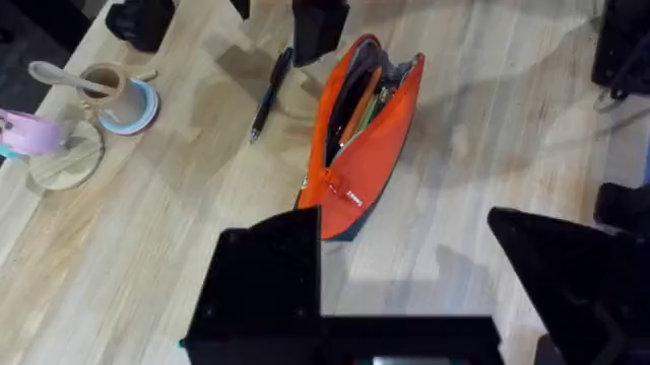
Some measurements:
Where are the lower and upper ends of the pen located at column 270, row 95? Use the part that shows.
column 250, row 142 and column 290, row 46
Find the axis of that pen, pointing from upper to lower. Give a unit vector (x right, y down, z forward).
(-0.30, 0.91, -0.29)
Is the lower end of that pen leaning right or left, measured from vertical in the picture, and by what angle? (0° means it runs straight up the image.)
left by 22 deg
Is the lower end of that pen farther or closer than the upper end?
closer
